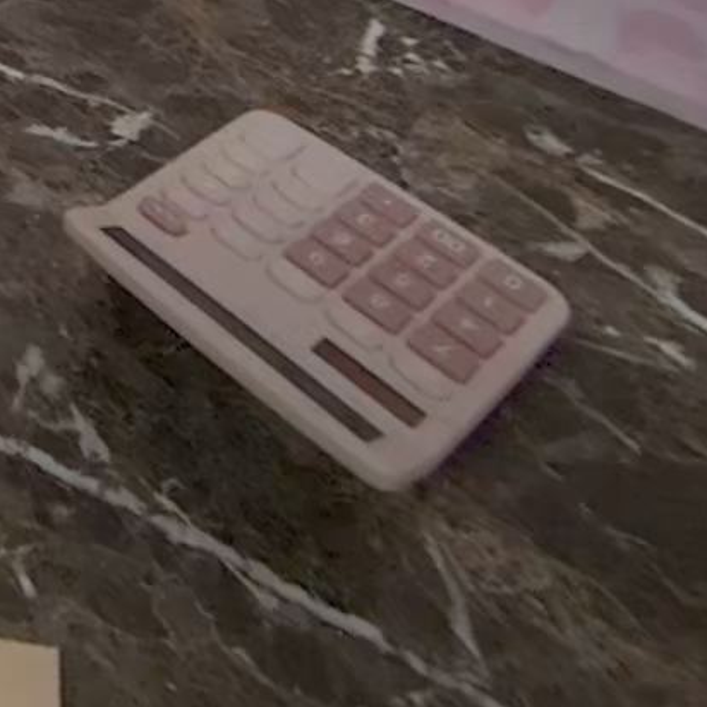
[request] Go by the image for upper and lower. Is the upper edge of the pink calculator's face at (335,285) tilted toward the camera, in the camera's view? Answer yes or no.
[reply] No
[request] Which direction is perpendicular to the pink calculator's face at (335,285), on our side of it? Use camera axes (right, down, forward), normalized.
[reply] (0.30, -0.68, -0.67)
